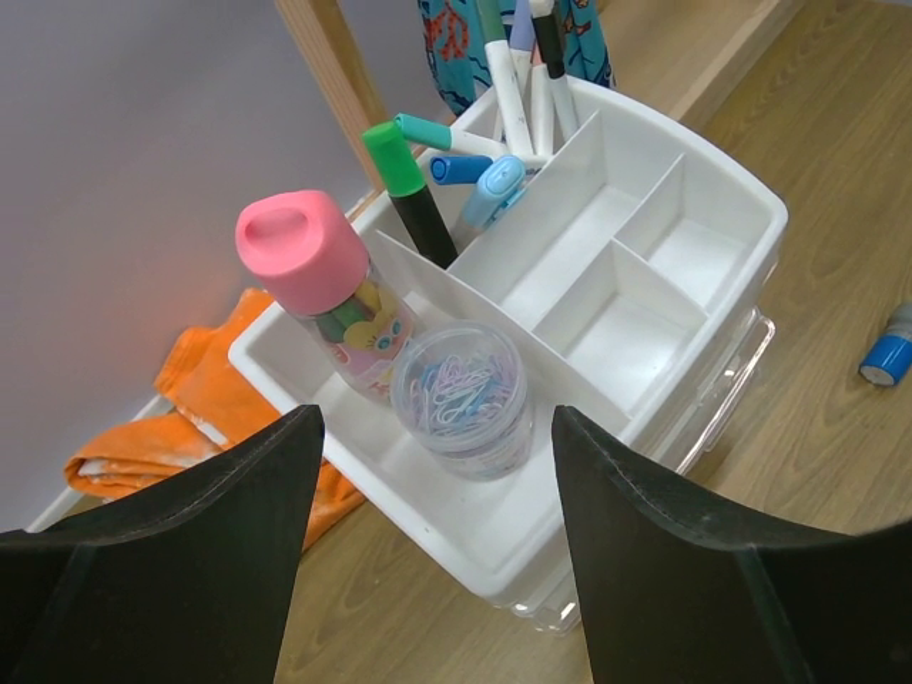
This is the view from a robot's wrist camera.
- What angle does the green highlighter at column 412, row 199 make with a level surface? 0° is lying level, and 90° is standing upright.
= 62 degrees
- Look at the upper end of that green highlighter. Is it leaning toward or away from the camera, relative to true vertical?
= Away from the camera
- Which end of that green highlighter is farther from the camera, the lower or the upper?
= The lower end
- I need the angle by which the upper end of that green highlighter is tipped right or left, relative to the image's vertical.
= Left by 26 degrees
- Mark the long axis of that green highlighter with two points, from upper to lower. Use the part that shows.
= column 376, row 125 and column 446, row 268
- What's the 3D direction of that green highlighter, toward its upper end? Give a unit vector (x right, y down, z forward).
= [-0.40, -0.78, -0.48]
